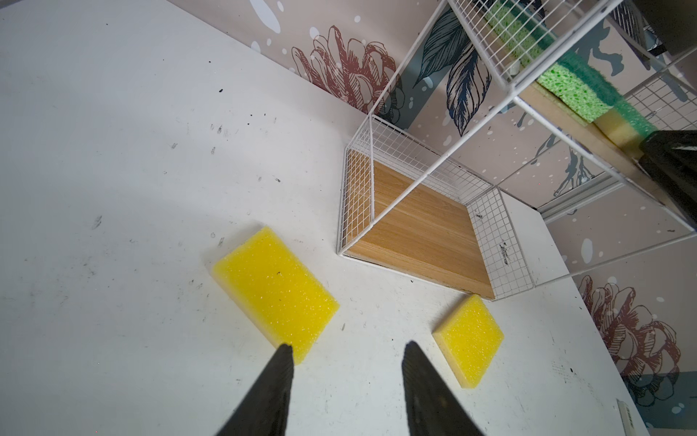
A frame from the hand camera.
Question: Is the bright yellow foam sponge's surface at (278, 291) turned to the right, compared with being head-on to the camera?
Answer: Yes.

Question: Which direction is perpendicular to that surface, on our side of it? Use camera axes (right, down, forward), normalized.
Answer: (0.49, -0.49, -0.72)

